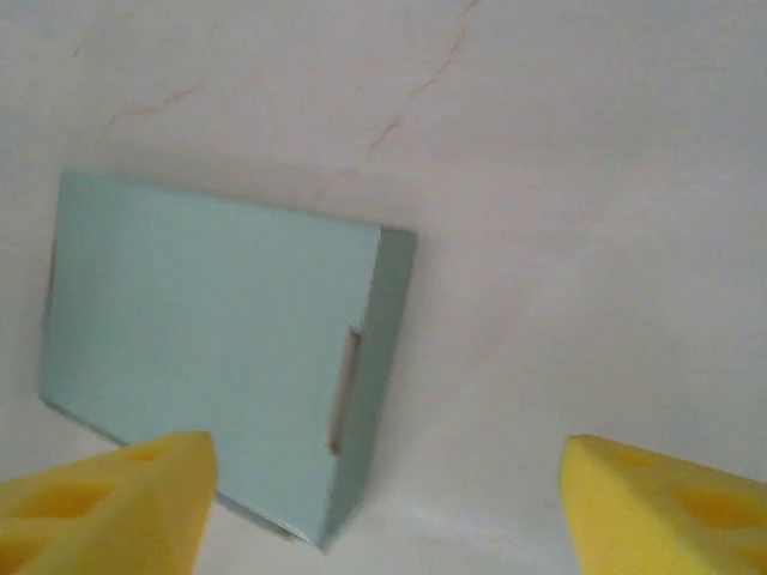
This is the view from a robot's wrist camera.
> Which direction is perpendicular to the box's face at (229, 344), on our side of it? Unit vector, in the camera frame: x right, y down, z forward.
(-0.42, 0.00, -0.91)
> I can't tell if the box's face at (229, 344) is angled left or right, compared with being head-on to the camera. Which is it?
Left
